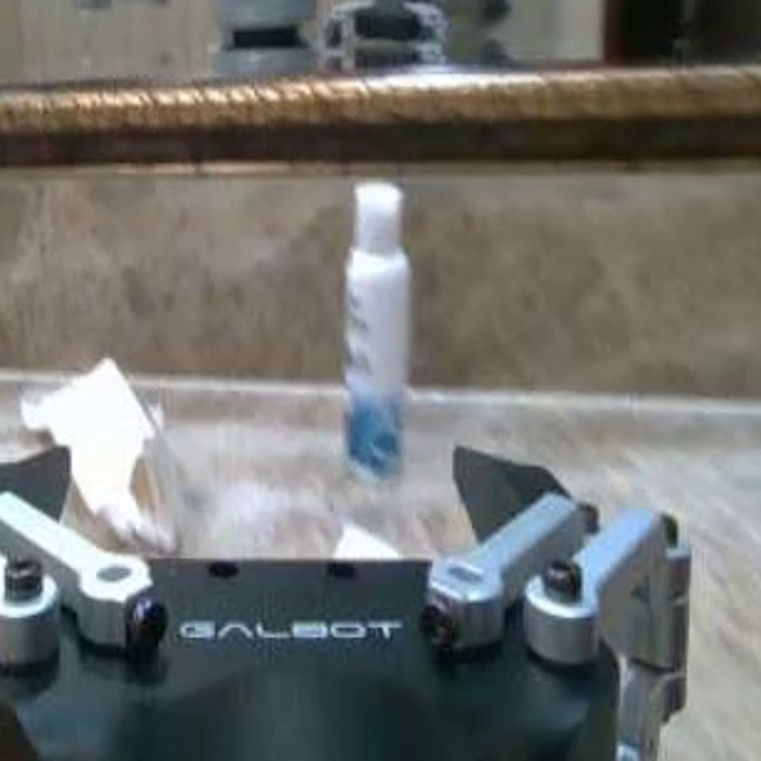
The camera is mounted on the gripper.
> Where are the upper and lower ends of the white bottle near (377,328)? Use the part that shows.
(378,184) and (376,477)
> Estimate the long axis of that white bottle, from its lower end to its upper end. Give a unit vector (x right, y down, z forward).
(0.02, -0.94, -0.33)
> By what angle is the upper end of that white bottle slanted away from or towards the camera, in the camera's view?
towards by 17°
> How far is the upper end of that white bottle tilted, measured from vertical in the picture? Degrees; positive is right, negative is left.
0
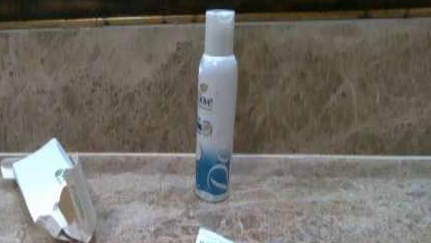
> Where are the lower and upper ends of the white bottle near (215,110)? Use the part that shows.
(212,201) and (219,10)
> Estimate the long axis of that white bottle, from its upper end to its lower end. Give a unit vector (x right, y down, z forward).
(-0.04, 0.98, 0.20)
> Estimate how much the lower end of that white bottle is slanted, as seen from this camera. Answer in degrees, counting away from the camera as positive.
11
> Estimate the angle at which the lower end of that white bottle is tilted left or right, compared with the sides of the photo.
left by 2°
